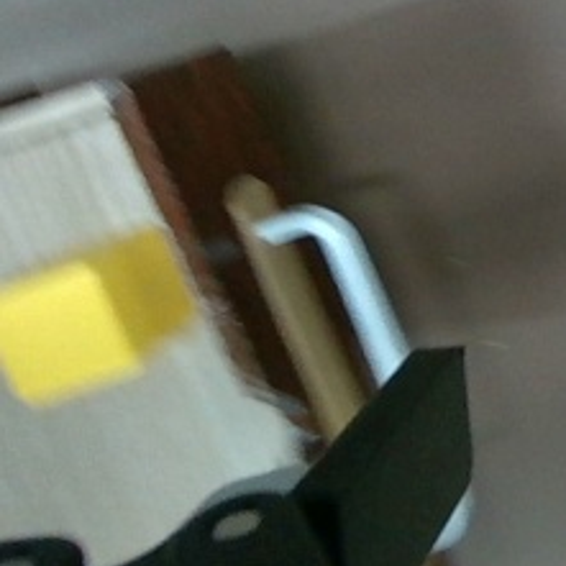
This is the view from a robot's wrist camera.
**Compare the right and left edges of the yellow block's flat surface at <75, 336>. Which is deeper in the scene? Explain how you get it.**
Normal (right, down, forward): (-0.38, 0.40, -0.83)
Result: left

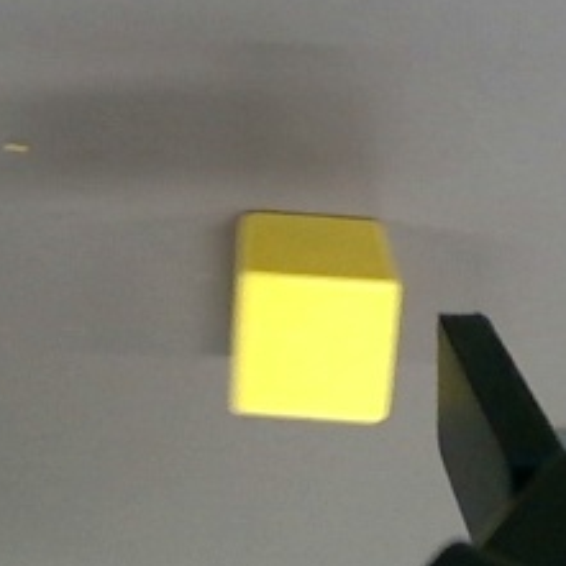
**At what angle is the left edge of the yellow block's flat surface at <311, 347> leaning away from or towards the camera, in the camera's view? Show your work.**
Normal (right, down, forward): (-0.01, 0.40, -0.92)
Result: towards by 1 degree

